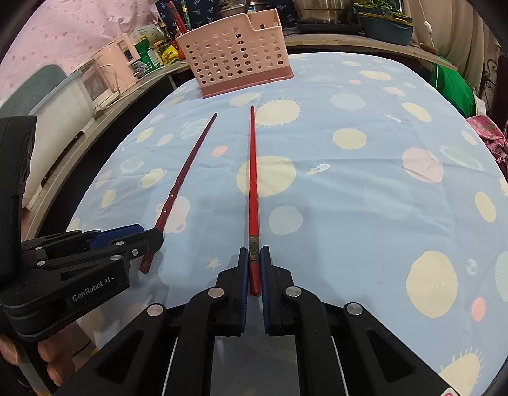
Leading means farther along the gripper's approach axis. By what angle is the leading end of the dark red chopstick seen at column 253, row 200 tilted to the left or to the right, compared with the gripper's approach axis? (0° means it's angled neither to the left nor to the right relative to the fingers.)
to the left by 1°

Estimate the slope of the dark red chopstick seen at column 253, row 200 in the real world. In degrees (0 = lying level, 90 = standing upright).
3°

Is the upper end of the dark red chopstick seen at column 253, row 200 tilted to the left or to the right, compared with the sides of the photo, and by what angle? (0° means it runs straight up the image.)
to the left by 1°

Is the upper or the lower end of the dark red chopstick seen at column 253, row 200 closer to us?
the lower end

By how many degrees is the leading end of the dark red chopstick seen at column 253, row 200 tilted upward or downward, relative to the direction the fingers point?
upward by 36°

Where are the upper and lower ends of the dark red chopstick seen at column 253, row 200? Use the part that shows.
column 252, row 106 and column 255, row 295

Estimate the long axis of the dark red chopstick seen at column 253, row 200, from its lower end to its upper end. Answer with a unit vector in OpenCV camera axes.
[-0.01, -0.76, 0.66]

